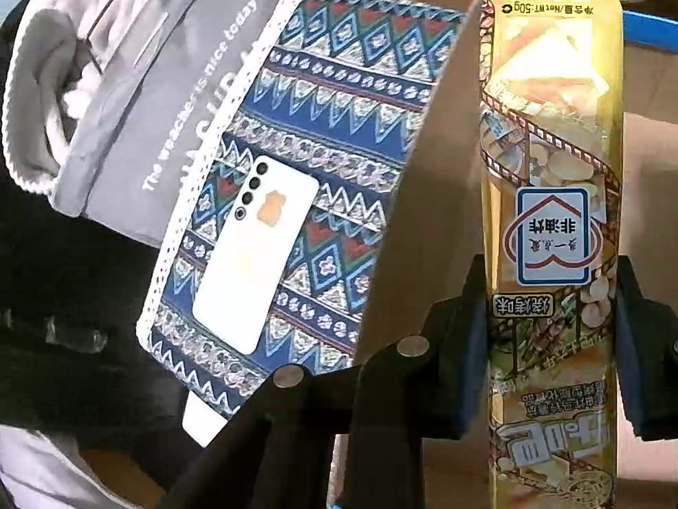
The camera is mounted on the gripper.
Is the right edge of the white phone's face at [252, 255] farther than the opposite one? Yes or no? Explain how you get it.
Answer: Normal (right, down, forward): (-0.33, -0.19, -0.93)
Result: No
